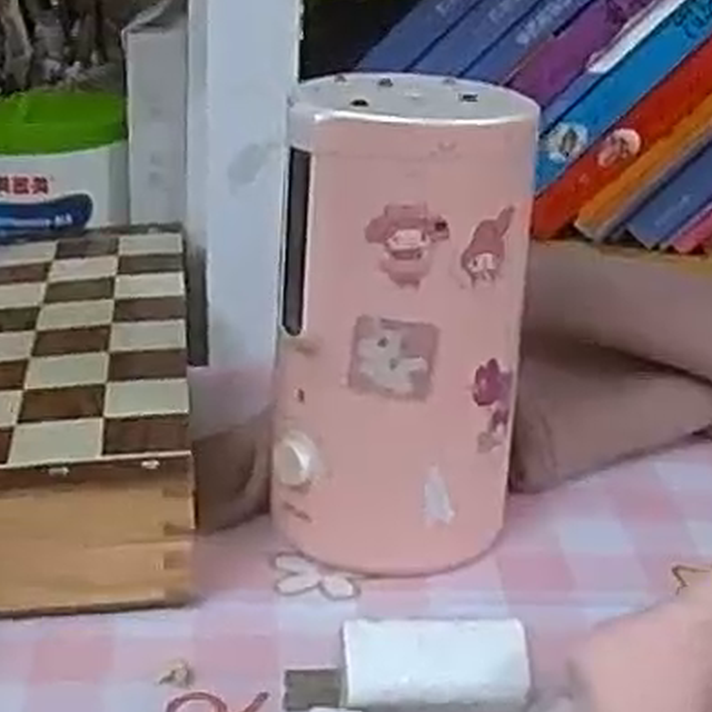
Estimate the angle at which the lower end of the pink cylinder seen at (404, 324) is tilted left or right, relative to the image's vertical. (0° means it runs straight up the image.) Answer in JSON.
{"direction": "left", "degrees": 4}
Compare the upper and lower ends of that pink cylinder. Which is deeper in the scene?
Lower.
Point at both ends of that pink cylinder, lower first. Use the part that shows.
(388, 574) and (420, 75)
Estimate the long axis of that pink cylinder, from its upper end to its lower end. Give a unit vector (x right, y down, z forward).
x=-0.04, y=0.93, z=0.36
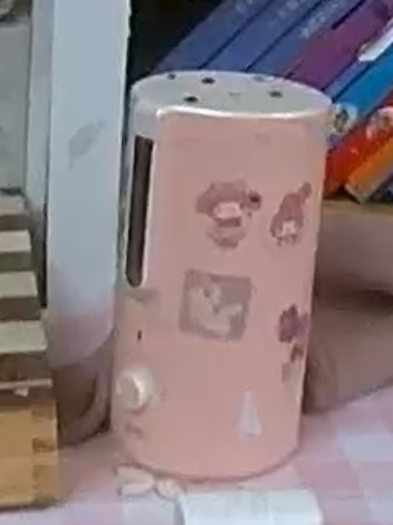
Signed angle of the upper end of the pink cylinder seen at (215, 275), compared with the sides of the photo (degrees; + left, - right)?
-6
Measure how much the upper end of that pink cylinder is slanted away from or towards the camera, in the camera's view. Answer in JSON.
{"direction": "towards", "degrees": 21}
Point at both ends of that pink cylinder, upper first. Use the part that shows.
(236, 72) and (197, 480)
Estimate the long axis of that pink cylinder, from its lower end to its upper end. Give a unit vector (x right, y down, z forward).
x=0.08, y=-0.94, z=-0.34
